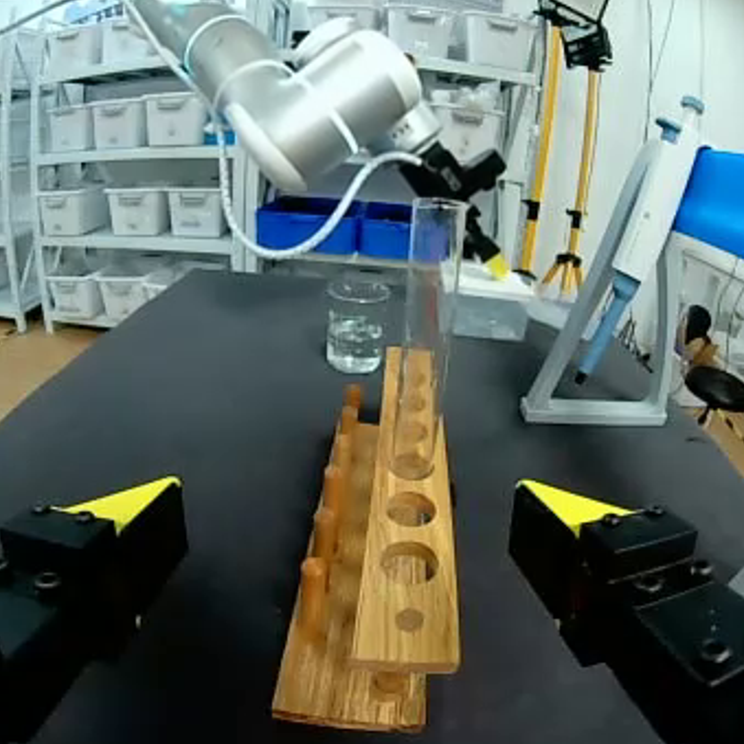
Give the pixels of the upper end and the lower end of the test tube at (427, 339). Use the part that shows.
(442, 199) and (407, 479)

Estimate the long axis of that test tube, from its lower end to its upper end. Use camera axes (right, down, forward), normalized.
[0.07, -0.89, -0.45]

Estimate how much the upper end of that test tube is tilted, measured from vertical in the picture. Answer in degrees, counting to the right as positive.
7

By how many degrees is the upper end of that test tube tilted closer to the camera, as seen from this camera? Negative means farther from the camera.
24

